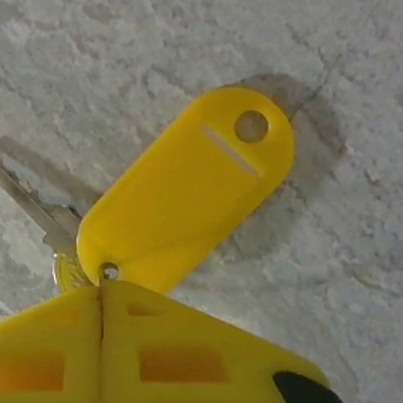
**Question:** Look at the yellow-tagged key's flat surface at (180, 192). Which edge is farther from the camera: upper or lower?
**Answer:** Lower.

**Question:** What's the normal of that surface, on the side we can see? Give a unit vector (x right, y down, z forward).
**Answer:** x=0.06, y=0.31, z=-0.95

